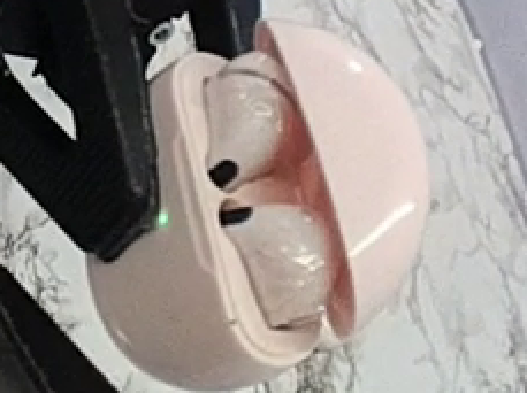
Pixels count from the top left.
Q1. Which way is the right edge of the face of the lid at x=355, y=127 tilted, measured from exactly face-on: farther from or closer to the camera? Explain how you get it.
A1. Normal (right, down, forward): x=0.52, y=-0.34, z=-0.78
Result: Farther

